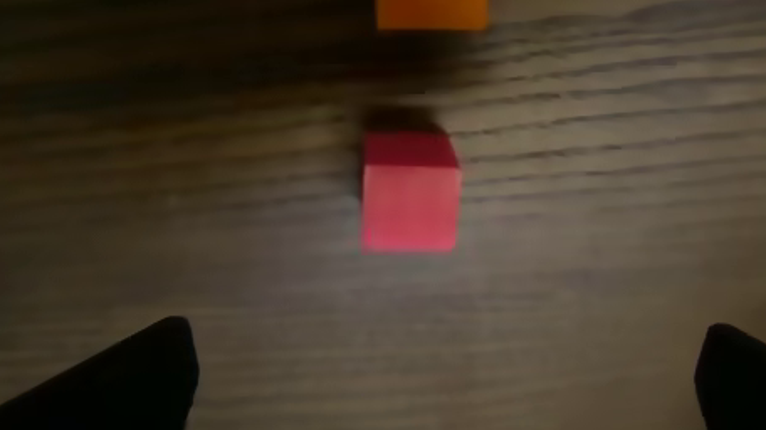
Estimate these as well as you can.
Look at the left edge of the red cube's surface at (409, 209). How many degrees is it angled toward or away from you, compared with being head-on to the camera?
toward by 5°
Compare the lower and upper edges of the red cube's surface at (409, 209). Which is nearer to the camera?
upper
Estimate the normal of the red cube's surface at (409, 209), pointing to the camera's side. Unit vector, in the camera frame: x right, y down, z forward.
(0.03, 0.47, -0.88)
